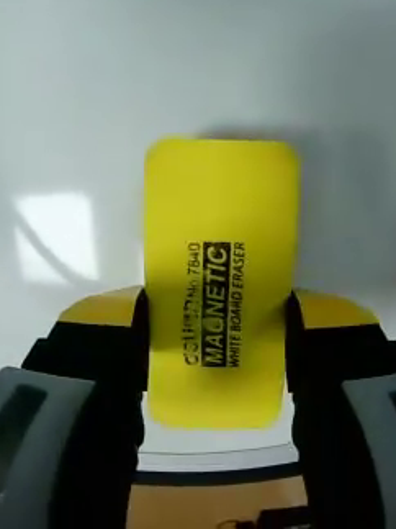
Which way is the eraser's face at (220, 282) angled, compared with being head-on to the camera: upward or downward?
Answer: down
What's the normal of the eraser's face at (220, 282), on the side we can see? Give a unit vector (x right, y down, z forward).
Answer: [-0.03, 0.24, -0.97]
